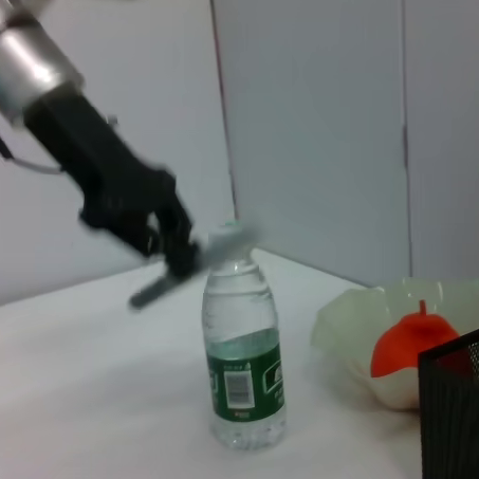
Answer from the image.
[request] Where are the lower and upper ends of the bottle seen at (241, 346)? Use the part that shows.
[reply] (250, 449) and (233, 250)
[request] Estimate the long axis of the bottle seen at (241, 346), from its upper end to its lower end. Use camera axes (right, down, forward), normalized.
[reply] (0.09, 0.99, 0.14)
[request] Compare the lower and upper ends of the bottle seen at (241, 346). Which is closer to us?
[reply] The upper end
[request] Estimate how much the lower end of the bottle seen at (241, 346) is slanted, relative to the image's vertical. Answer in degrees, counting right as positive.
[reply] 5
